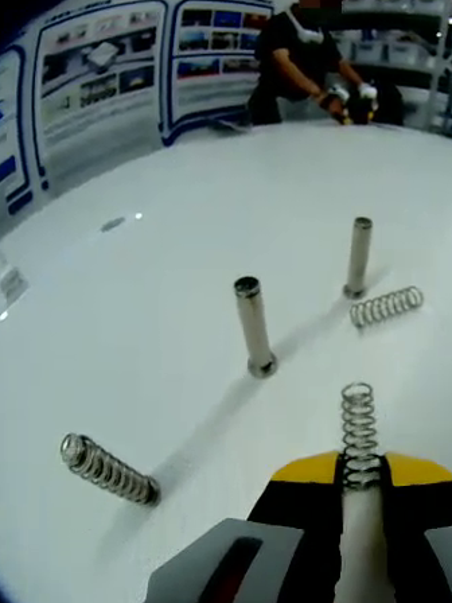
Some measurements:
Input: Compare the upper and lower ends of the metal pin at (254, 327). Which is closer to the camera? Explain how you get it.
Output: Ends: lower (265, 377); upper (244, 276)
Axis, upper to lower (right, down, forward): x=0.20, y=0.75, z=0.64
Result: Upper.
